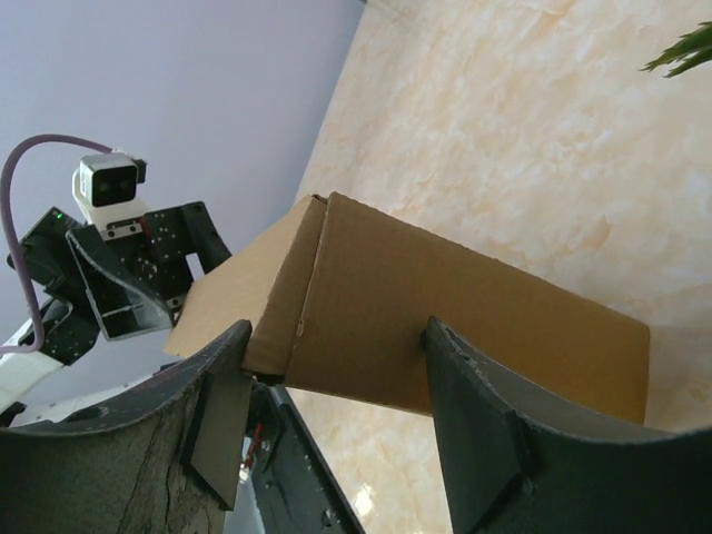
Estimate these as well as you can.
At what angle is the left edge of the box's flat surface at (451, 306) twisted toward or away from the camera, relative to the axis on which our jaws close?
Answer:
26° toward the camera
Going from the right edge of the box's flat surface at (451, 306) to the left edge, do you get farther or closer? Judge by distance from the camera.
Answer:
closer
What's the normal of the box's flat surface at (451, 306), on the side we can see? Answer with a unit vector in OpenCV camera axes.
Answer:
x=0.45, y=-0.13, z=-0.88
